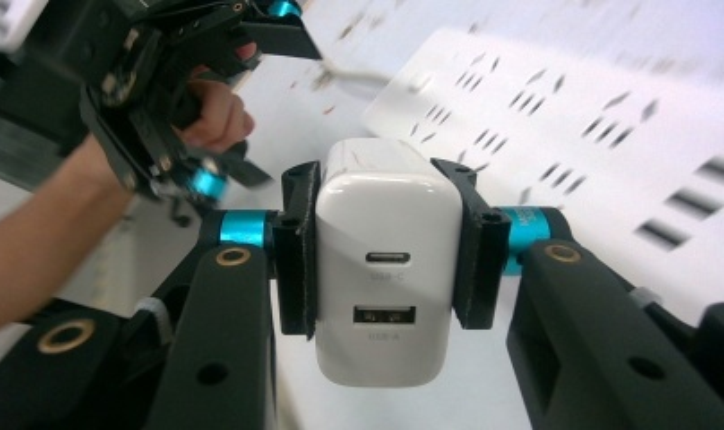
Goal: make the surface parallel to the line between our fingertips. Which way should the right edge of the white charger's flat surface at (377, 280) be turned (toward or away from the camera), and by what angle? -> Turn it away from the camera by 3 degrees
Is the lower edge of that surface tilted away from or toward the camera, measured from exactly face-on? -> Away
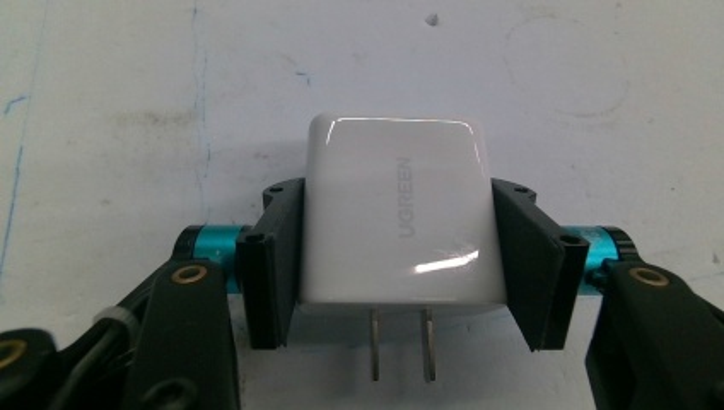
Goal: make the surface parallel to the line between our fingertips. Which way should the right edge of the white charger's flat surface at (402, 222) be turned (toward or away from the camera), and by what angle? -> Turn it toward the camera by 3 degrees
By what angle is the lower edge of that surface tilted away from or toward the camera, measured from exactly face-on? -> Toward by 18 degrees
